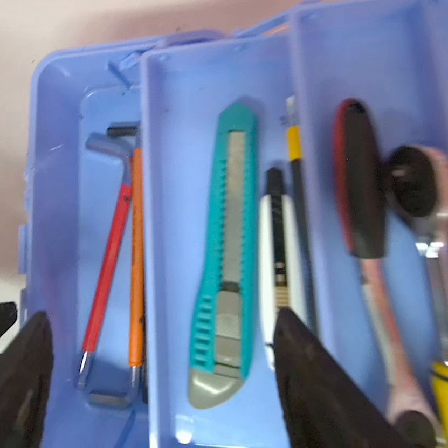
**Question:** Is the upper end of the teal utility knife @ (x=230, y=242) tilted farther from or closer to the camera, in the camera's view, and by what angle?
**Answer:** Closer to the camera by 5°.

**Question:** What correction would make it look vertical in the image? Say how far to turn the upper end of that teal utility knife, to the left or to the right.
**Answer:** Turn it to the left by 4°.

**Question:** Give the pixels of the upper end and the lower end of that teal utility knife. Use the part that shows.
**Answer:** (x=240, y=103) and (x=218, y=414)

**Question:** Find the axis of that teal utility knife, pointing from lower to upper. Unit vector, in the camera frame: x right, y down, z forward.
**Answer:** (0.10, -0.99, -0.04)

